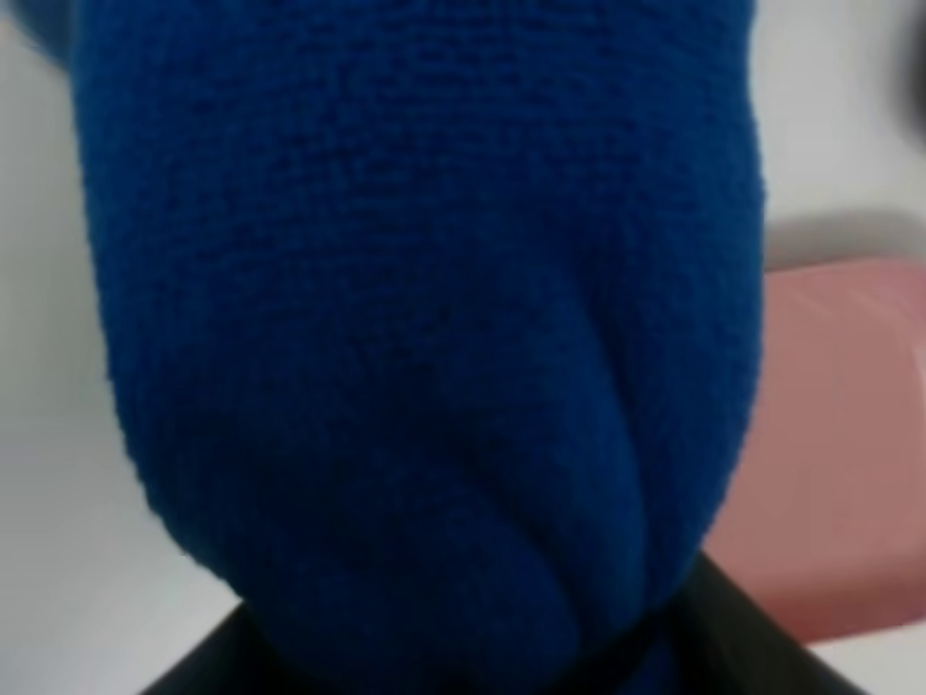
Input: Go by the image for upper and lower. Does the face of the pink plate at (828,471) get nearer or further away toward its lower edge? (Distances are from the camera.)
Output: further away
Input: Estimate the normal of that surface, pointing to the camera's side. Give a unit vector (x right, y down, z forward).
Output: x=0.04, y=0.24, z=-0.97
